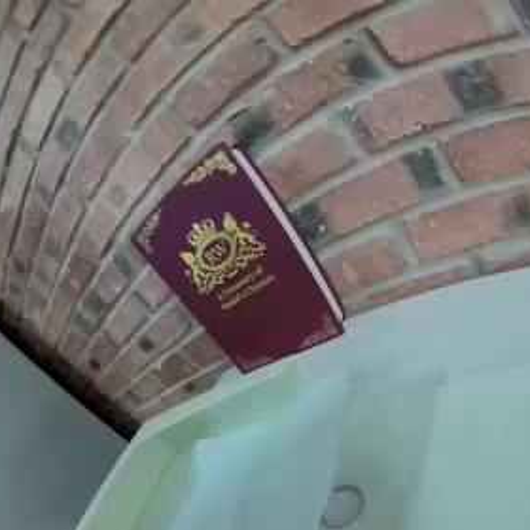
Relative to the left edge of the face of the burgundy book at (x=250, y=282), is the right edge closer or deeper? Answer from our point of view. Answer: Closer
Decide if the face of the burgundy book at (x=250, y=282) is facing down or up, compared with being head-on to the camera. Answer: Down
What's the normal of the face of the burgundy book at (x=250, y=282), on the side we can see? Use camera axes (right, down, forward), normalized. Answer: [-0.33, 0.29, -0.90]
